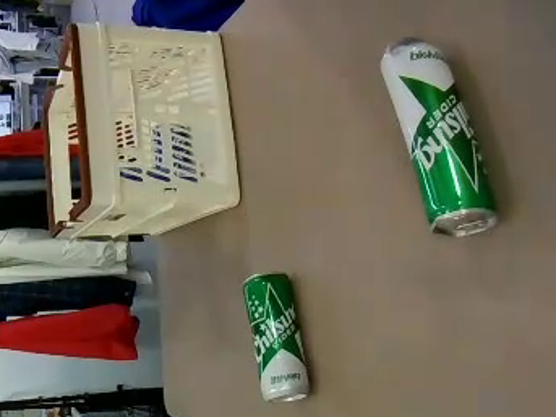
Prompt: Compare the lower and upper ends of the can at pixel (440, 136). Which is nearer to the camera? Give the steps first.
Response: Ends: upper (401, 40); lower (470, 235)
Axis, lower to upper (right, down, forward): [-0.20, -0.93, 0.32]
Result: the lower end

